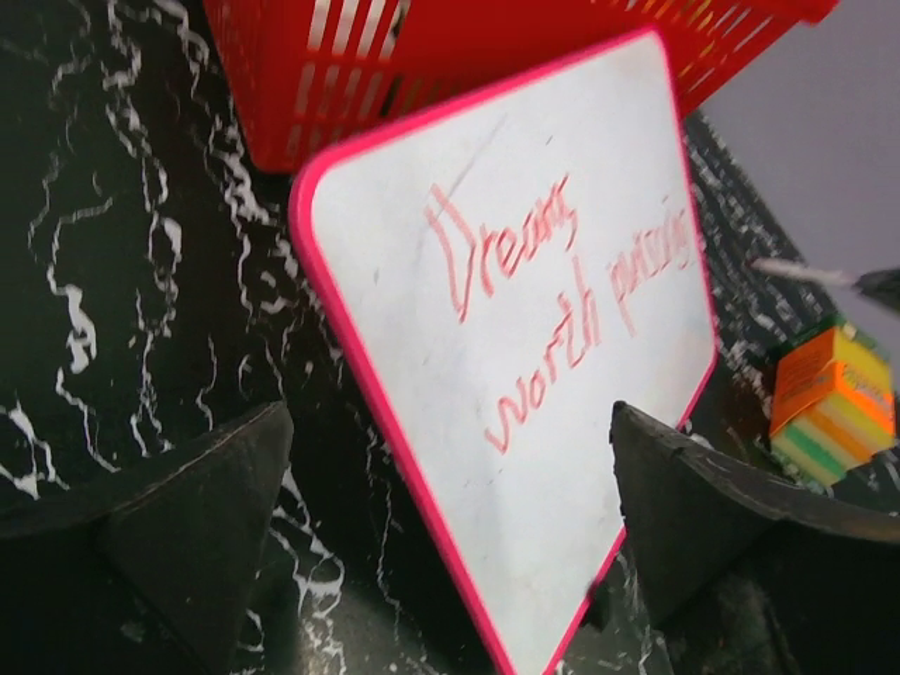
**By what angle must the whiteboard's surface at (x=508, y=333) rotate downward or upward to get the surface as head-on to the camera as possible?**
0°

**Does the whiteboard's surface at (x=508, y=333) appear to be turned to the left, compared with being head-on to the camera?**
no

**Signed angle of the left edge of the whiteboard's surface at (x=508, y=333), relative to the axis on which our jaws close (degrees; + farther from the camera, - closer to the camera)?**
-47

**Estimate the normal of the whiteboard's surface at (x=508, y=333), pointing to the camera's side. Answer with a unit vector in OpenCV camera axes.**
(0.73, 0.01, -0.68)

